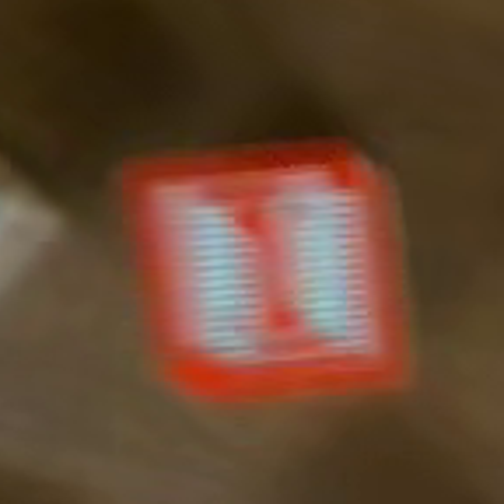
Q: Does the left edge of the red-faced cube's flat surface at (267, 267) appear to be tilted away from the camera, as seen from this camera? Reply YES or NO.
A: YES
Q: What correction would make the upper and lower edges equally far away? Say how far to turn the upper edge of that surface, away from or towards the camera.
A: Turn it 5 degrees away from the camera
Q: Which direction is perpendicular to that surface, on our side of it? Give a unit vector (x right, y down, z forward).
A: [-0.16, 0.07, -0.98]
